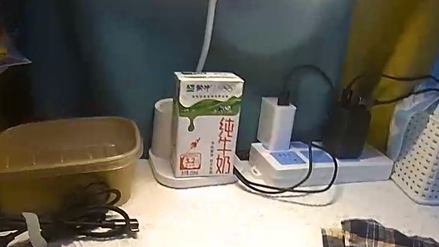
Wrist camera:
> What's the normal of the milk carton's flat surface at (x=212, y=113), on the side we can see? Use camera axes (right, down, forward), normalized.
[0.25, 0.31, -0.92]
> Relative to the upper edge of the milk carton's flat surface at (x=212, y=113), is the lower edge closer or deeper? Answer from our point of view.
Deeper
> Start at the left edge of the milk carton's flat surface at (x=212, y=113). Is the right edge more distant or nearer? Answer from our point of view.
More distant
